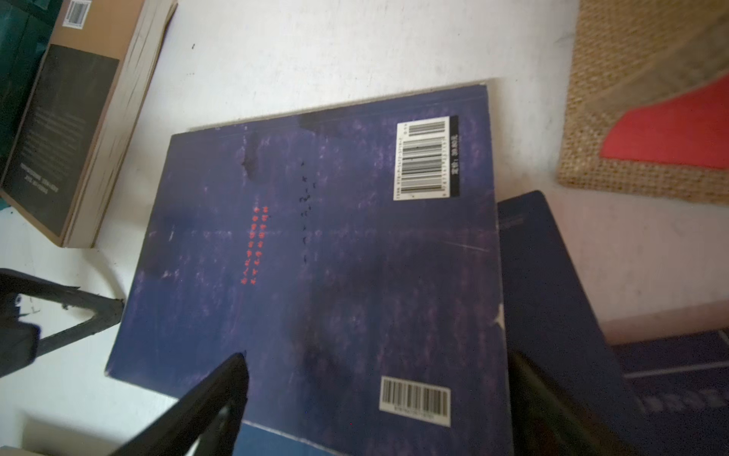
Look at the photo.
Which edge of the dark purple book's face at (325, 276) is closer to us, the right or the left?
right
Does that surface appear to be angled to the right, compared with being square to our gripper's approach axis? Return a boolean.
false
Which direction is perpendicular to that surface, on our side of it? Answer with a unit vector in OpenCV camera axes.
x=-0.34, y=-0.21, z=-0.92
